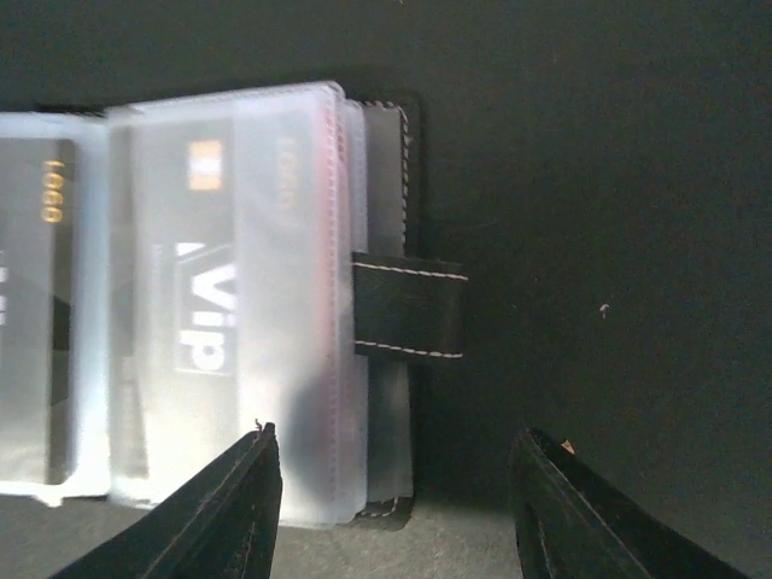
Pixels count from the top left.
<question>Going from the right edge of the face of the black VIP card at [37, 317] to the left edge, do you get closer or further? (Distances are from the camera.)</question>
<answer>Further.</answer>
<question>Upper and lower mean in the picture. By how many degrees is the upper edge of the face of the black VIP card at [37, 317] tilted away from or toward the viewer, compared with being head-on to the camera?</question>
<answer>3° toward.</answer>
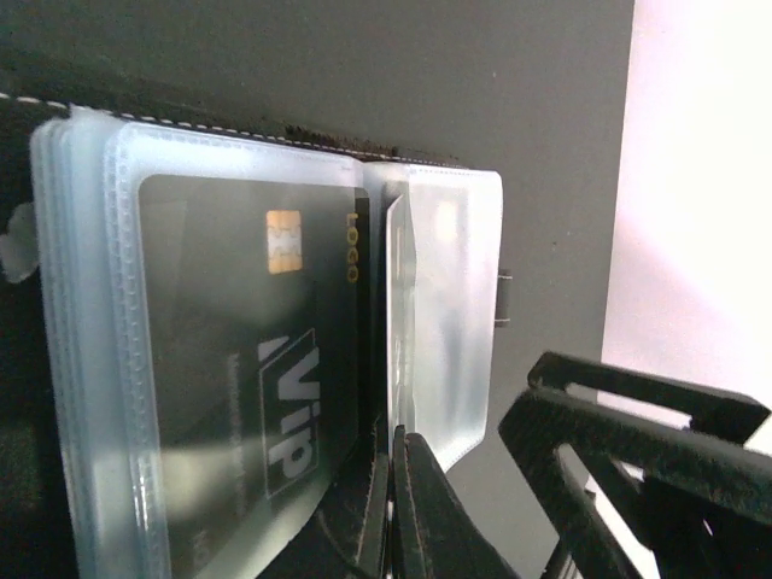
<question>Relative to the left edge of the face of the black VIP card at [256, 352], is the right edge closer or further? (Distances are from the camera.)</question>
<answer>Further.</answer>
